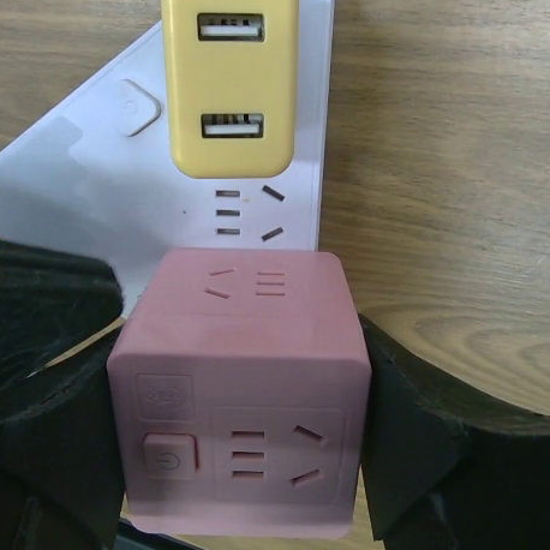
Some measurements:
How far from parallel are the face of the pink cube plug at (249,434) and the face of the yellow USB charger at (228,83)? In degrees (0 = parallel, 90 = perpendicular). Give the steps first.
Normal (right, down, forward): [0.02, 0.34, -0.94]
Other normal: [0.05, 0.44, -0.90]
Result: 6 degrees

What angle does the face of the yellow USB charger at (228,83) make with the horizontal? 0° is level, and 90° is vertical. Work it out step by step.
Normal (right, down, forward): [0.05, 0.44, -0.90]
Up: [-0.27, 0.41, -0.87]
Result: 18 degrees

